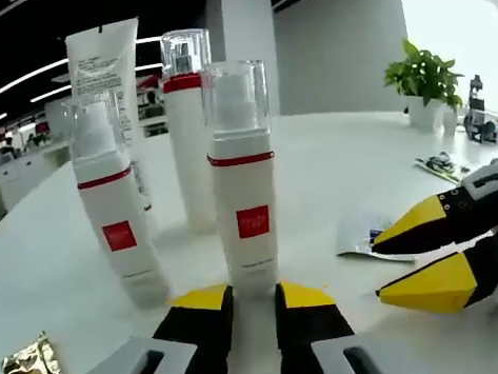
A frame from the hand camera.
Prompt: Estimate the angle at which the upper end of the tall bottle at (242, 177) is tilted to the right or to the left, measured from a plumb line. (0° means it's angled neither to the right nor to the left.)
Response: 0°

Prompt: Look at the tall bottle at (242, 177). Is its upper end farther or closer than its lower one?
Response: closer

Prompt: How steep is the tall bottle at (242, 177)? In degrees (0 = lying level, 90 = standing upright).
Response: 85°

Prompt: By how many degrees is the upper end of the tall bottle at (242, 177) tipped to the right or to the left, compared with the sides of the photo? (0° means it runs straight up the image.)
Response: to the left by 6°

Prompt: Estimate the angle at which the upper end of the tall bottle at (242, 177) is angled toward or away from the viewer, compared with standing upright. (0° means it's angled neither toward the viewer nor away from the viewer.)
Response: away from the viewer by 5°

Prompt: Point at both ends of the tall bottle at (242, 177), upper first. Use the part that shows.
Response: (231, 61) and (254, 293)

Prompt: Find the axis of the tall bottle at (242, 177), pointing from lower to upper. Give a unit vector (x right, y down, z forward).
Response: [-0.09, -0.95, -0.31]

